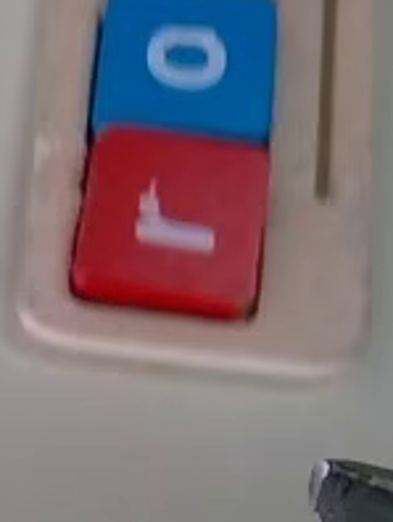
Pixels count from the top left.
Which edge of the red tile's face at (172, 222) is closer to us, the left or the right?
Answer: The left edge
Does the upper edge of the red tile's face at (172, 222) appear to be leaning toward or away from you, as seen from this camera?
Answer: Away from me
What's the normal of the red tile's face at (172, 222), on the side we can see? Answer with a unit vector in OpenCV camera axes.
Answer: x=0.23, y=-0.39, z=-0.89
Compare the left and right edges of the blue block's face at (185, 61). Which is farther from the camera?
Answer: The right edge
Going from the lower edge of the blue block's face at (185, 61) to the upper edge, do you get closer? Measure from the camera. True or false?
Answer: False
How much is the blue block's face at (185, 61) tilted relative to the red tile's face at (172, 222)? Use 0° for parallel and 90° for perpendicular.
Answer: 1 deg
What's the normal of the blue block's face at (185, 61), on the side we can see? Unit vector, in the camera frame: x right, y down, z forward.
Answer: x=0.23, y=-0.41, z=-0.88
